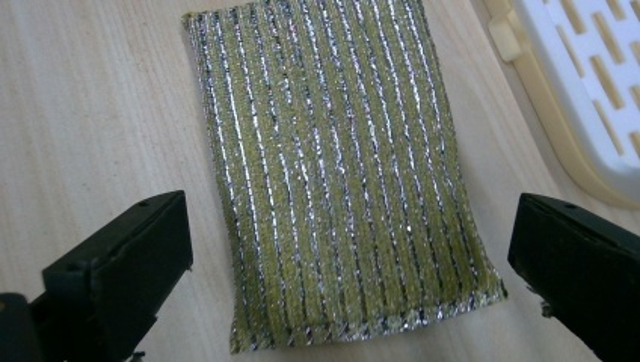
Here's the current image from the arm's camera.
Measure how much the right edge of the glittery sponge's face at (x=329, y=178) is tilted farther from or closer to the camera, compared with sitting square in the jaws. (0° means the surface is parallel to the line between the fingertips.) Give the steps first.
Normal (right, down, forward): x=0.03, y=-0.18, z=-0.98
Line between the fingertips: x=1.00, y=0.01, z=0.01
Result: 1° farther
